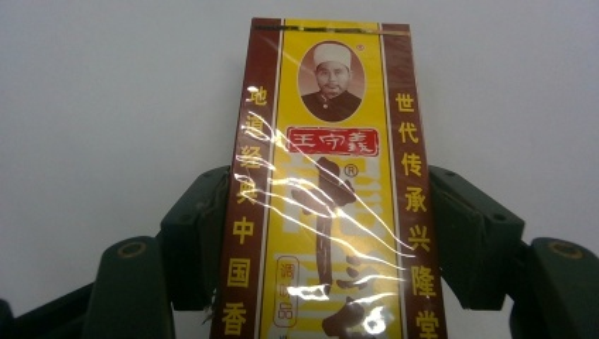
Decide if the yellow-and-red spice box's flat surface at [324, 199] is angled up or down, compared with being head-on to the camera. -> Up
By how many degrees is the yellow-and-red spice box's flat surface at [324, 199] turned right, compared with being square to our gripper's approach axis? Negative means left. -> 0
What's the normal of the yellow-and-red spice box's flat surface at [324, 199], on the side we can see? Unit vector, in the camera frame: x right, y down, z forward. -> x=0.02, y=-0.34, z=-0.94
